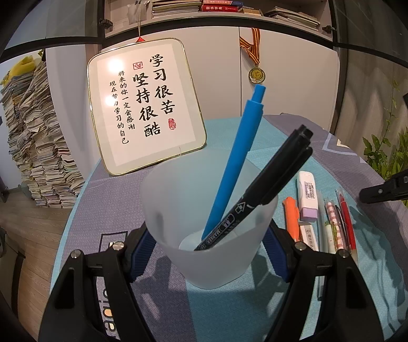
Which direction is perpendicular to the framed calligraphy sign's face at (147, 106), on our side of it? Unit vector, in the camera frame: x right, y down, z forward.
[0.34, 0.14, -0.93]
